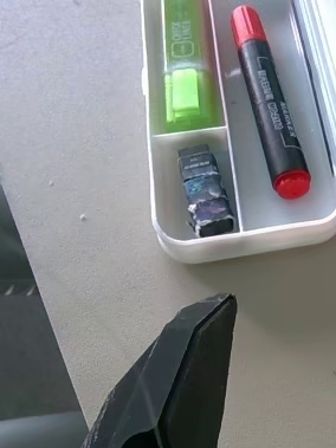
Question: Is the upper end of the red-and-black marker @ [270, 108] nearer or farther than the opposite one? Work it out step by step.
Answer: Ends: upper [239, 6]; lower [297, 197]
Axis, lower to upper (right, down, forward): x=-0.12, y=-0.83, z=0.54
Result: Farther

